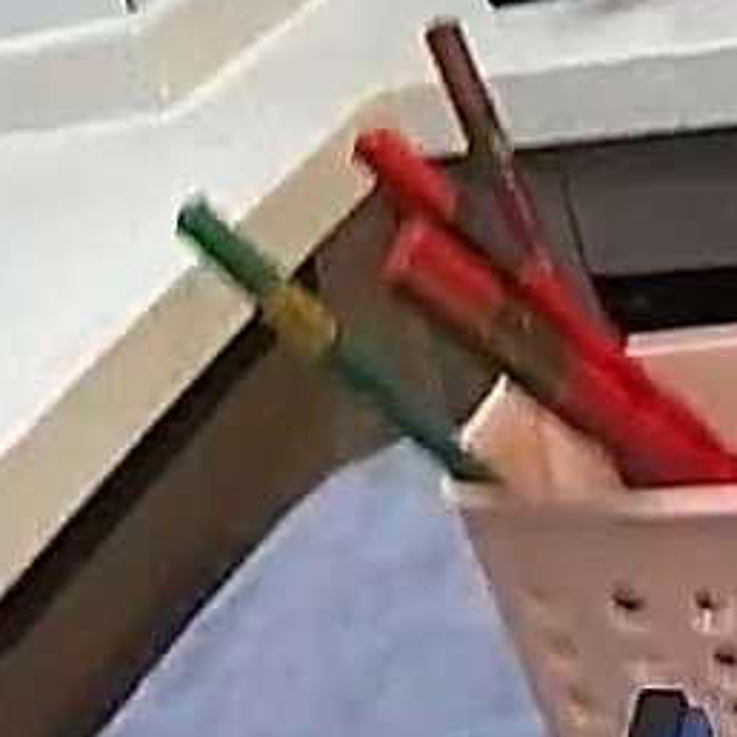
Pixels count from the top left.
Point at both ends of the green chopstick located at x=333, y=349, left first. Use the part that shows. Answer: x=178, y=207 and x=492, y=488
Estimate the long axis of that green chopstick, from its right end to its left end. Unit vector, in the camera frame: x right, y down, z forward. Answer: (-0.70, -0.61, -0.38)
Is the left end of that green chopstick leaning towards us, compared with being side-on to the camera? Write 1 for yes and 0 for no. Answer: 1
